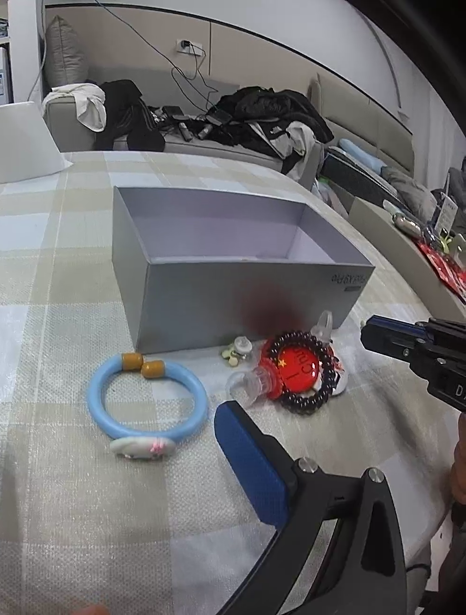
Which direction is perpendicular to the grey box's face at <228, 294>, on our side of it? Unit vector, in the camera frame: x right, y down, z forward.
(0.38, 0.67, -0.64)
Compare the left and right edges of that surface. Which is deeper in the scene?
the right edge
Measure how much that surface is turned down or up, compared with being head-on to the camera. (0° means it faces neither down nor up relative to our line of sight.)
44 degrees down
